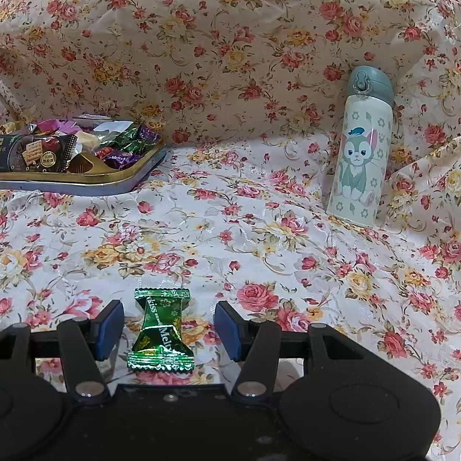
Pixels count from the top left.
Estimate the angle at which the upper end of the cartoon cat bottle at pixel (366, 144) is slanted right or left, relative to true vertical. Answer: 7° left
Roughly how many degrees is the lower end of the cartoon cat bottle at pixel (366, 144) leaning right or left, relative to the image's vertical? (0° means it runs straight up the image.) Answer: 7° left
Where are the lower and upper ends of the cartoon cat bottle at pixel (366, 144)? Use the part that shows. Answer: (351, 222) and (370, 66)
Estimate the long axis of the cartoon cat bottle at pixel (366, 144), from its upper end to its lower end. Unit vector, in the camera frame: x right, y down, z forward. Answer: [-0.19, 0.95, 0.23]
